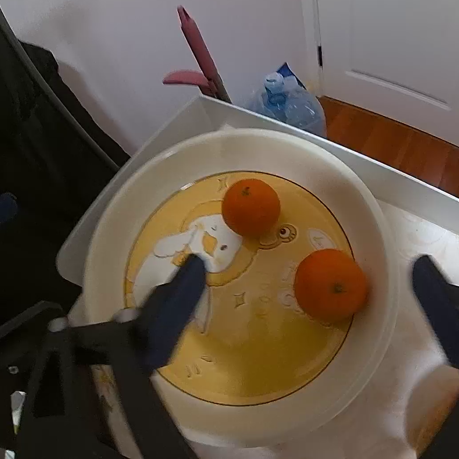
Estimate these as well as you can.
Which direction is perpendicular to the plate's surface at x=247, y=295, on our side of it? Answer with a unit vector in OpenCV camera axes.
x=-0.32, y=-0.38, z=-0.87
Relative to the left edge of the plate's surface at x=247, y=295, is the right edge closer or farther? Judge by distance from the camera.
Closer.
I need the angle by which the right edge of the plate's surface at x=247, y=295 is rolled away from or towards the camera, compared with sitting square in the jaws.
Towards the camera by 4°.
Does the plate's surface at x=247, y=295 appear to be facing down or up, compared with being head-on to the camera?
Up.
